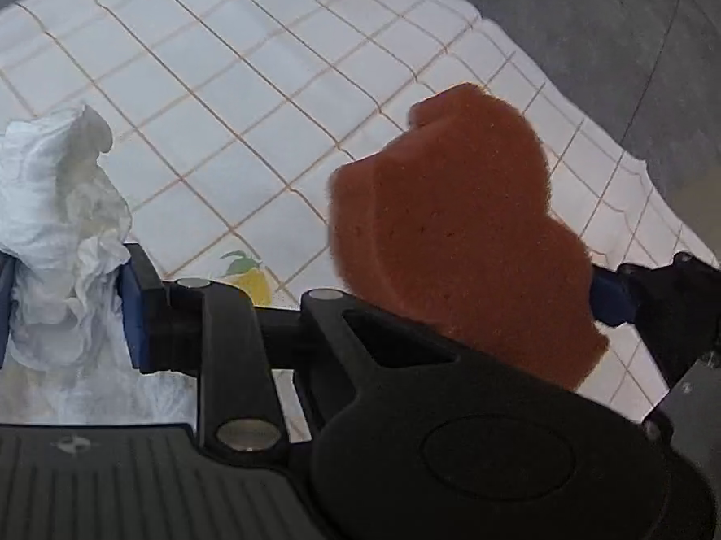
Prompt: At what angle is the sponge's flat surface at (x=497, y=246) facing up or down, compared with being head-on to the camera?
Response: 3 degrees down.

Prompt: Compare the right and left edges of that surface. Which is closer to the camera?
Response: The left edge.

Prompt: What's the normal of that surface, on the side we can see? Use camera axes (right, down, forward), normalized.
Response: [0.47, 0.08, -0.88]

